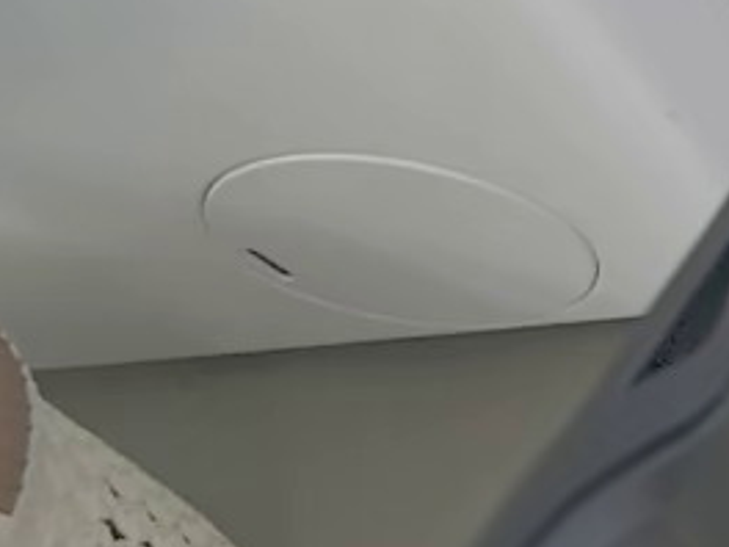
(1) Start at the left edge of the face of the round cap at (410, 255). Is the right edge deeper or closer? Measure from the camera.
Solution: Closer
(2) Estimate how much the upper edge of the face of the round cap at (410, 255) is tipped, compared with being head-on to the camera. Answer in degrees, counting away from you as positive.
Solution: -66
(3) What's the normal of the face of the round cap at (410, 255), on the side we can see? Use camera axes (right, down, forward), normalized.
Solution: (-0.24, 0.89, -0.38)
